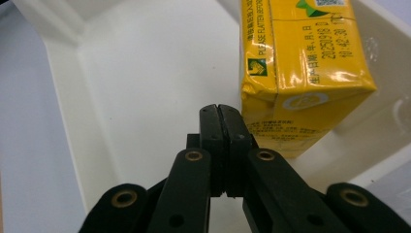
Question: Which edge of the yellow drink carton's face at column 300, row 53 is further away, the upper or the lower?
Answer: Upper.

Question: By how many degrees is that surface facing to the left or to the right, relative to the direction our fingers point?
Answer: 15° left.

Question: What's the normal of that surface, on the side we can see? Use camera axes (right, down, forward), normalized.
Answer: [-0.21, -0.30, -0.93]

